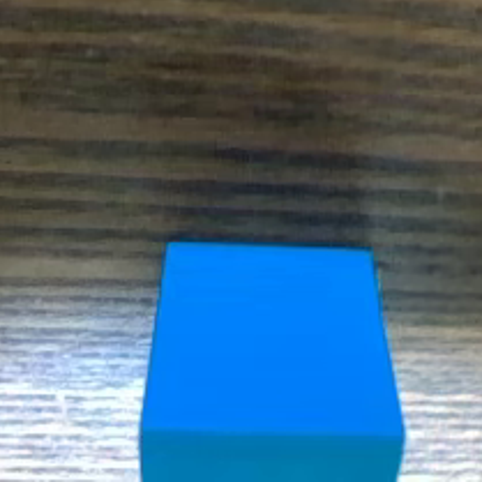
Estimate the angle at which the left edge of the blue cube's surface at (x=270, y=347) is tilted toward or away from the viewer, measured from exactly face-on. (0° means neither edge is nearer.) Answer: toward the viewer by 4°
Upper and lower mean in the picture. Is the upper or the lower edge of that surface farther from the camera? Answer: the upper edge
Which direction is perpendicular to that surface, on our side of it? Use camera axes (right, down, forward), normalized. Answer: x=0.03, y=-0.75, z=-0.66
